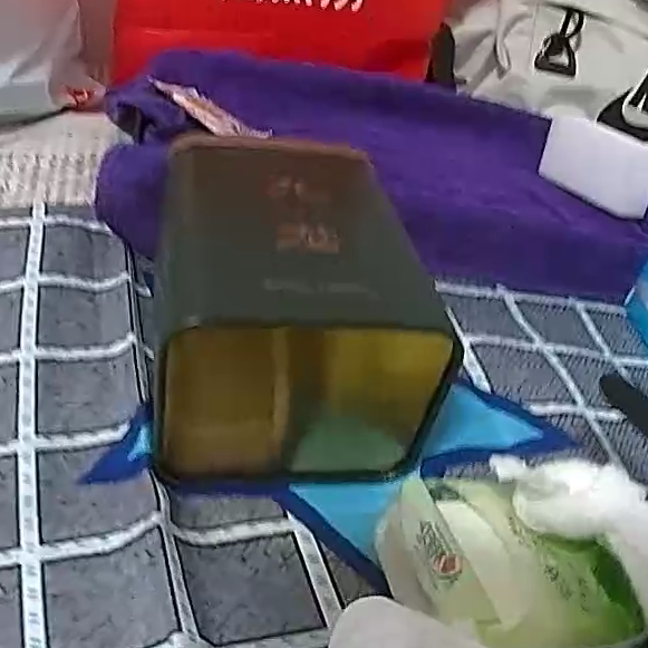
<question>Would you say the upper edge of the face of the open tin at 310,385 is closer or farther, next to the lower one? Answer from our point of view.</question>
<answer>closer</answer>
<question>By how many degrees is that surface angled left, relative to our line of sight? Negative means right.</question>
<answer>-13</answer>
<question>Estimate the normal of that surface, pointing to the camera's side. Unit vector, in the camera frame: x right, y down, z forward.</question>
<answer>(0.17, 0.62, -0.77)</answer>
